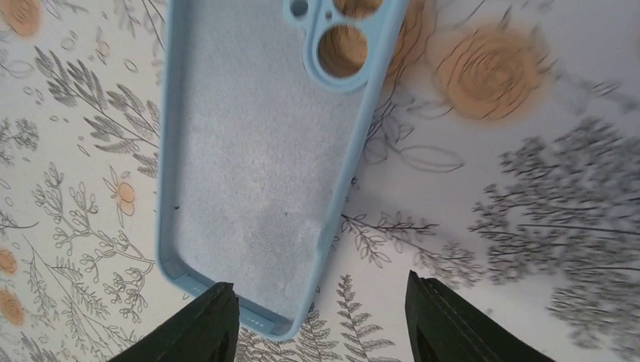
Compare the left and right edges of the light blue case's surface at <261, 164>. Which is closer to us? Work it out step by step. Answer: Normal (right, down, forward): [-0.34, 0.22, -0.91]
Result: Right
